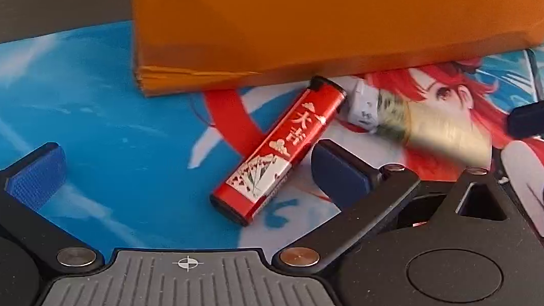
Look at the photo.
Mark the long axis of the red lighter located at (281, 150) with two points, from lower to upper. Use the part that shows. (224, 215) and (334, 81)
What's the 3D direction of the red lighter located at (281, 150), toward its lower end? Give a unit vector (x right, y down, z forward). (-0.58, 0.69, -0.44)
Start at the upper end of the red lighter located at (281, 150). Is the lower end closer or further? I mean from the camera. Closer.
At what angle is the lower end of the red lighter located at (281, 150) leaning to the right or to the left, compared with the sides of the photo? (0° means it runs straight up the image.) Left by 39 degrees.
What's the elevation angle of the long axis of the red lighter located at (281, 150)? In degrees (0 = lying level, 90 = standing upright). 3 degrees.
